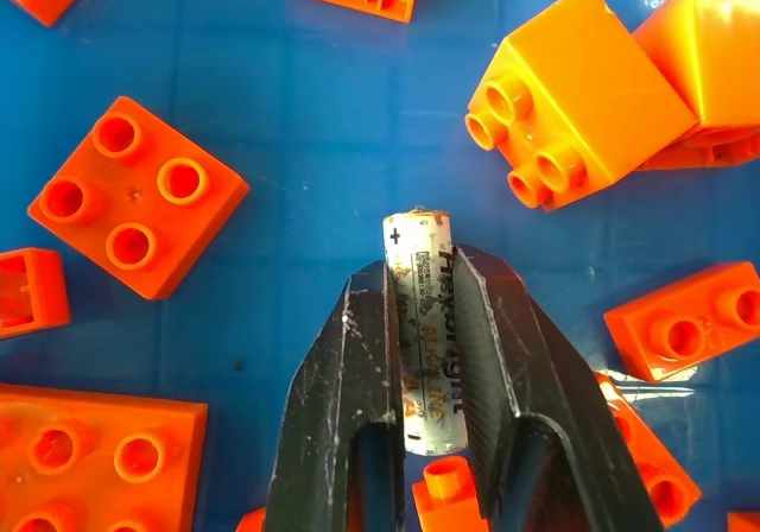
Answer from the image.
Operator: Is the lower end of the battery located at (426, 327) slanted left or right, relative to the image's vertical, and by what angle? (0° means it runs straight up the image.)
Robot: right by 4°
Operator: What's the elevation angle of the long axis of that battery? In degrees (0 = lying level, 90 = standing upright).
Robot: 4°
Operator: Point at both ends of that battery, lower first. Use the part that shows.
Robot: (436, 455) and (417, 209)
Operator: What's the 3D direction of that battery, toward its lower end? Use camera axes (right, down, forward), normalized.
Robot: (0.07, 1.00, -0.03)
